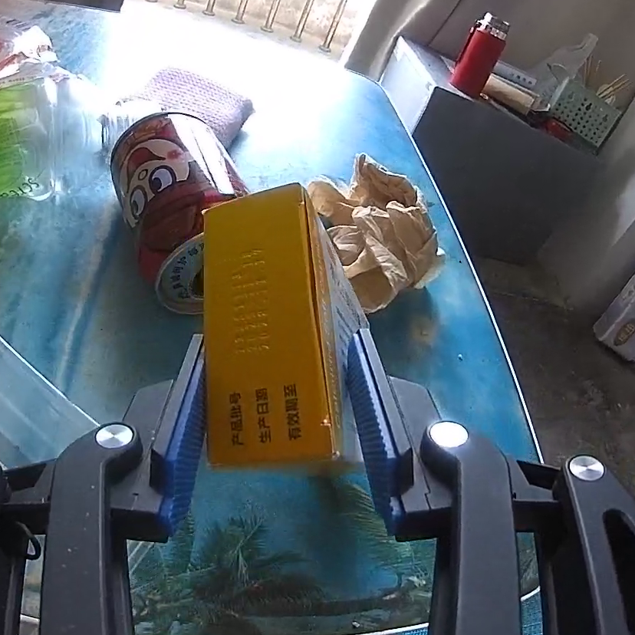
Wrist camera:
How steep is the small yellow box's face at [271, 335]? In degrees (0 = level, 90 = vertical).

41 degrees

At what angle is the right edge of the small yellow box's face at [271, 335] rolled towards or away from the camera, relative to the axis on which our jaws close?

towards by 18 degrees

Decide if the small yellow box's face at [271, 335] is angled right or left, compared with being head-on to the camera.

left

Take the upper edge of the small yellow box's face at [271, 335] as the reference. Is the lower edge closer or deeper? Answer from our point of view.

closer

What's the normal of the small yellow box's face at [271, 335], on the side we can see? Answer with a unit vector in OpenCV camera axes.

[-0.24, -0.31, -0.92]

